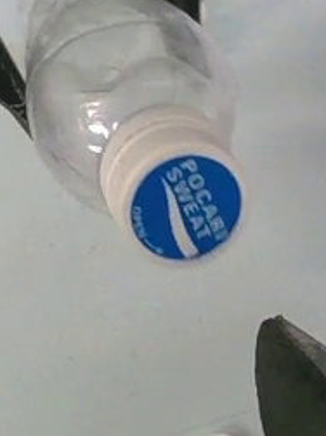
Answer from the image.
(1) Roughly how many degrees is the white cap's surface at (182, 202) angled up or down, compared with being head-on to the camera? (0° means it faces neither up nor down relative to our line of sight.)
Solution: 18° down.
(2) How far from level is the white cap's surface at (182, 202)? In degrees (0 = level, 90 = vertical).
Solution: 42°.
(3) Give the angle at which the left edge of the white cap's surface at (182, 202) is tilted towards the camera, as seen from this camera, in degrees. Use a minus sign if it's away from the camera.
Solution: 12
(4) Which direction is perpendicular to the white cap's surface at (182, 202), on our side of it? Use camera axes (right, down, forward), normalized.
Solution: (0.18, 0.32, -0.93)
